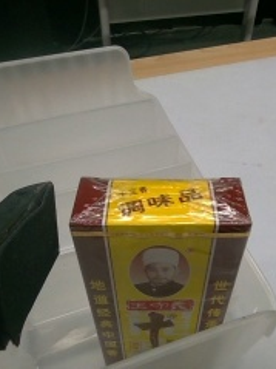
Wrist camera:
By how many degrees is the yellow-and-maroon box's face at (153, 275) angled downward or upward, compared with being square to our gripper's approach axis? downward by 20°
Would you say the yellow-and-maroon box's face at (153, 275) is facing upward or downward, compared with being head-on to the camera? downward
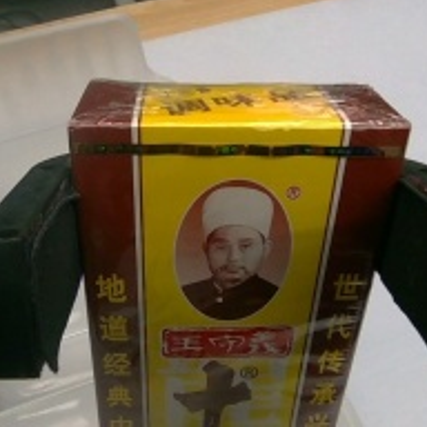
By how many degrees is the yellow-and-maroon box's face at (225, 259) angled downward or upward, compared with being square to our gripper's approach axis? downward by 8°
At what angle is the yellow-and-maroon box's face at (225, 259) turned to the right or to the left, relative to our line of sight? to the right by 6°
